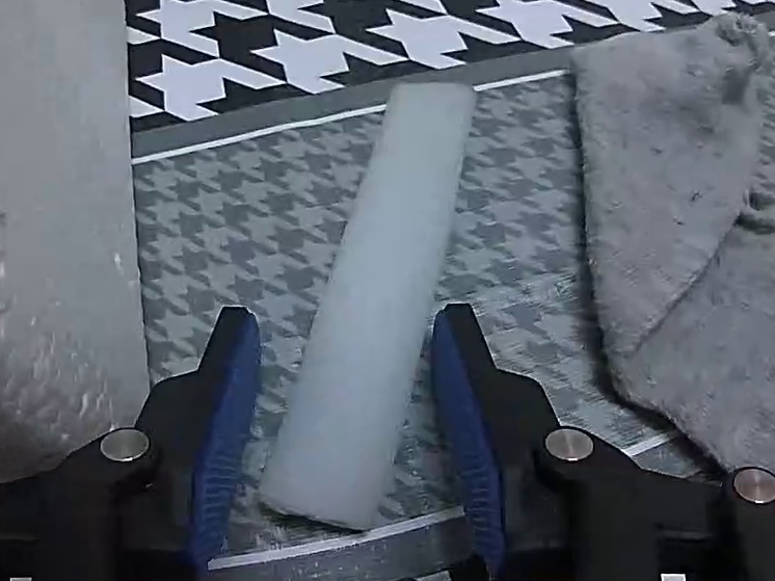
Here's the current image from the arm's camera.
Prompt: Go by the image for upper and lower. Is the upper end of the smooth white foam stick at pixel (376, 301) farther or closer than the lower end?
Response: farther

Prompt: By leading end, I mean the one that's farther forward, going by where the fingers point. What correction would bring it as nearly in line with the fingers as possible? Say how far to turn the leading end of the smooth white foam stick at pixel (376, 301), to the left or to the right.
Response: turn it left by 19°

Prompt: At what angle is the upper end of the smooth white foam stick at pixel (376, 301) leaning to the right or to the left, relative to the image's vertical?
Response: right by 16°

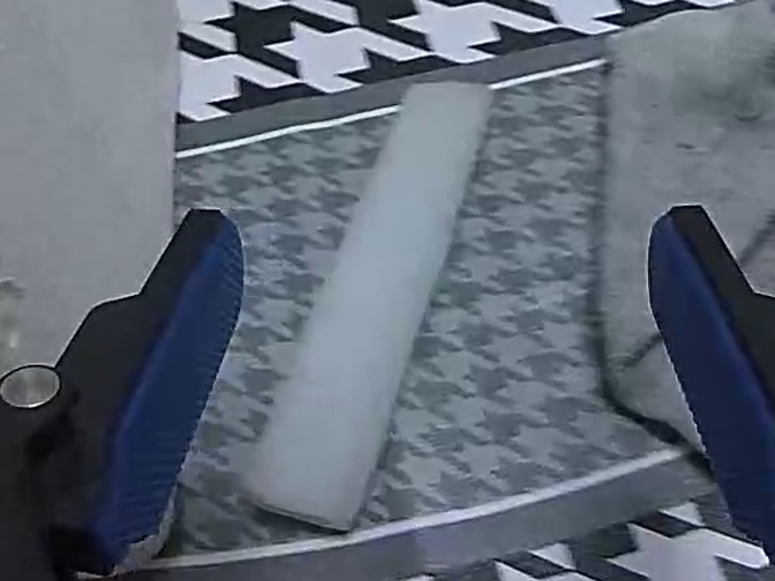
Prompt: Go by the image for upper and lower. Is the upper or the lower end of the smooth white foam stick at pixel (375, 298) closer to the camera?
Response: lower

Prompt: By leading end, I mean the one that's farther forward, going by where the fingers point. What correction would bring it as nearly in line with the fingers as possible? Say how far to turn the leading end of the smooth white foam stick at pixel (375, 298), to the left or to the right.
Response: turn it left by 18°

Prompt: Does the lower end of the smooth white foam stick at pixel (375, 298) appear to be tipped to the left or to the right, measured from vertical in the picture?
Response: left

